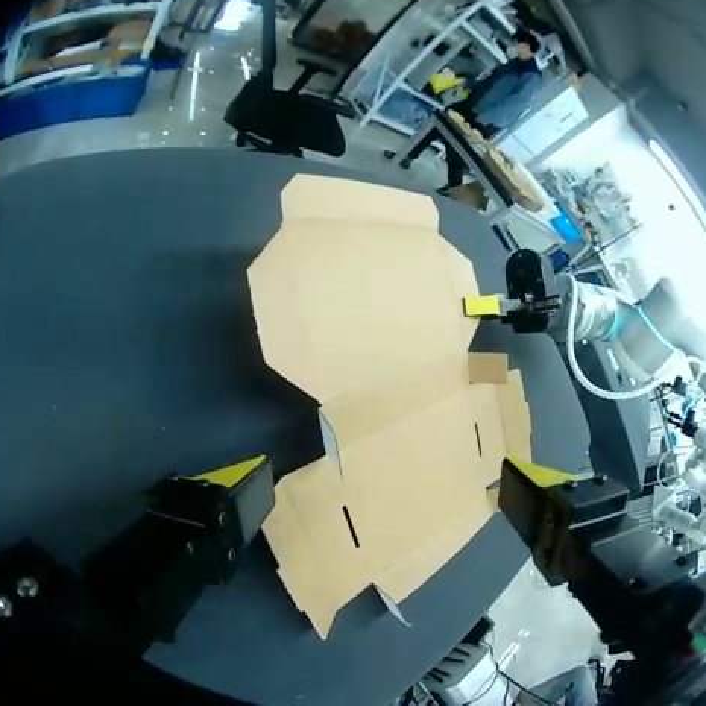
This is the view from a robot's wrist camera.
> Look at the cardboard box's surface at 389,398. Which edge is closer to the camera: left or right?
The left edge.
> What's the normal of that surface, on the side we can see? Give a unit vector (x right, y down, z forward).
[0.57, -0.08, -0.82]
